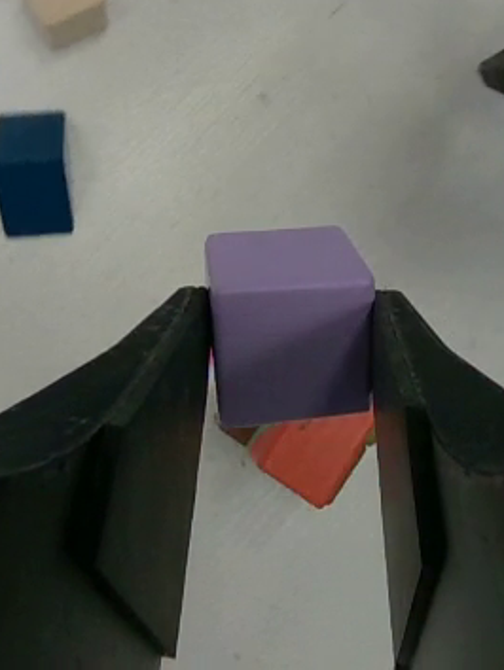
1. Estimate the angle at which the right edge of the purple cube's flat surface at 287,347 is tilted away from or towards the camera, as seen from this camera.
8 degrees away
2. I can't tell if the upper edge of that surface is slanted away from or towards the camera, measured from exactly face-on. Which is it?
towards
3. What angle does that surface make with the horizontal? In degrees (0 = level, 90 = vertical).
30 degrees
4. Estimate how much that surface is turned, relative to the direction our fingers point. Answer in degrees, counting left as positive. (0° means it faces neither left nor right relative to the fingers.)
-10
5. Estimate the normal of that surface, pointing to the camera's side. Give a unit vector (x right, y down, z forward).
(0.08, 0.46, -0.88)
